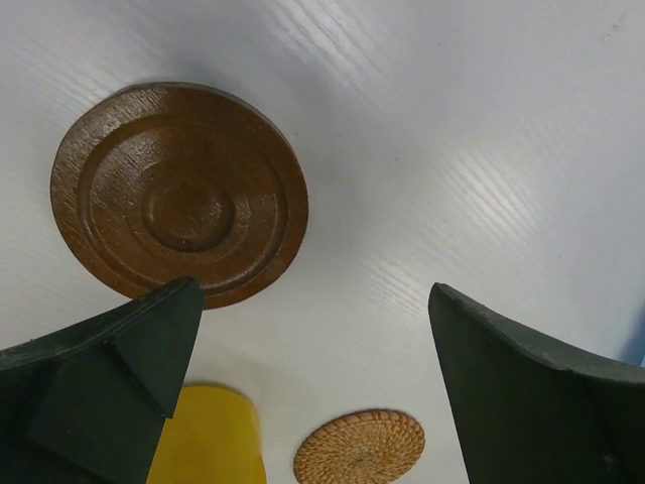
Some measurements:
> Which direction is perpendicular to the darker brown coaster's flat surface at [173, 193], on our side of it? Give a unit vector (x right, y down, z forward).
x=0.19, y=0.51, z=-0.84
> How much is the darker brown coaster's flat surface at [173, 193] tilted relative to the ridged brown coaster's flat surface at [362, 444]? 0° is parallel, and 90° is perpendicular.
1 deg
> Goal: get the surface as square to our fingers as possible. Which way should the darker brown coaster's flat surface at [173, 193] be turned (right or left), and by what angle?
Turn it 13 deg left
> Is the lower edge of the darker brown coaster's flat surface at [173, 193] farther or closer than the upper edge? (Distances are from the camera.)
Farther
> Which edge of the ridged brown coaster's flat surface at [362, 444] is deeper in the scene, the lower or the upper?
Lower
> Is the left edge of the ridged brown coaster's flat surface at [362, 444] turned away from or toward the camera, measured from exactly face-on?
Toward
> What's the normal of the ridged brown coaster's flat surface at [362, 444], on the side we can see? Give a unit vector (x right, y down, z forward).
x=0.18, y=0.49, z=-0.85
